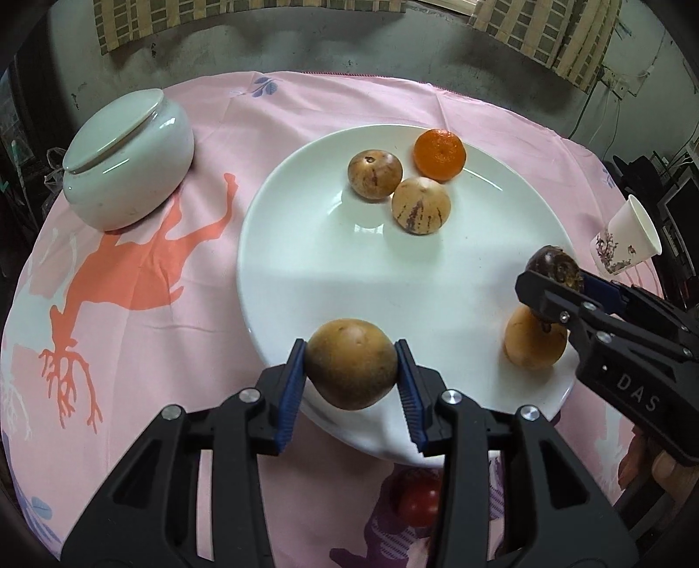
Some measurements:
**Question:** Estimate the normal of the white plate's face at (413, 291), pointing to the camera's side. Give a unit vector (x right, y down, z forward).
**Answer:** x=0.11, y=-0.42, z=-0.90

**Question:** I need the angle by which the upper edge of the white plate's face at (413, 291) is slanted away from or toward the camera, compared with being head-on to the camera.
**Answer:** 25 deg away from the camera

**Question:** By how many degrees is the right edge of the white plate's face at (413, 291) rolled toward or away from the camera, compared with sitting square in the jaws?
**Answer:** 5 deg away from the camera

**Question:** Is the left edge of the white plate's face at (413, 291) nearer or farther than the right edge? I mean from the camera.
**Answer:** Nearer

